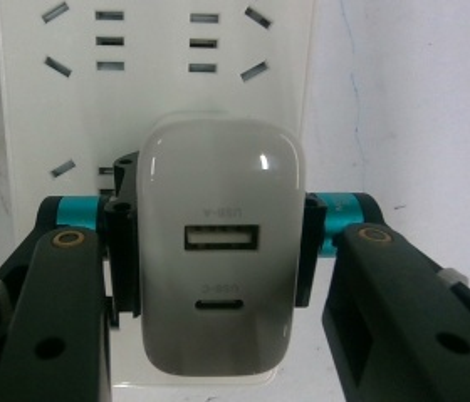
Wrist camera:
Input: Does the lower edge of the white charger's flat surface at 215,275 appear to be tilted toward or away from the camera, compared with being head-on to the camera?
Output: away
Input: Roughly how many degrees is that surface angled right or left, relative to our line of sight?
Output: right by 6 degrees
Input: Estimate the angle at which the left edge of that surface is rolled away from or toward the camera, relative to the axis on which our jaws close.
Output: away by 1 degree
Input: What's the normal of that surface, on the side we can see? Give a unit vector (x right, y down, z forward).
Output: [0.16, 0.23, -0.96]
